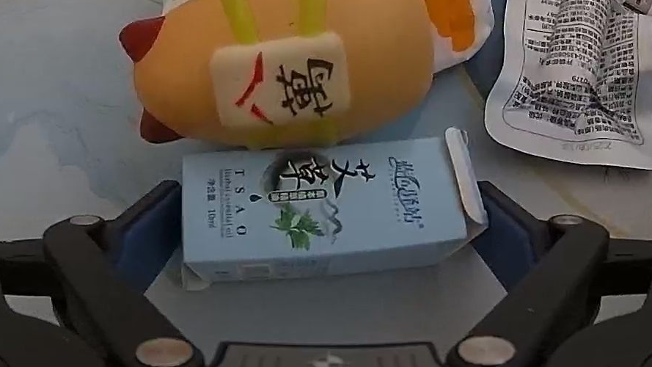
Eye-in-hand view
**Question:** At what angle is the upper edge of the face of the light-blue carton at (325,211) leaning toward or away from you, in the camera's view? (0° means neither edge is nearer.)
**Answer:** away from me by 18 degrees

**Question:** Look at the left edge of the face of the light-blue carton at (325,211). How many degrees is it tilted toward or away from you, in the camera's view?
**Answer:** toward me by 3 degrees

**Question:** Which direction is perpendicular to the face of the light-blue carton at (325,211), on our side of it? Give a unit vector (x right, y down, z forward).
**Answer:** [0.05, -0.36, -0.93]

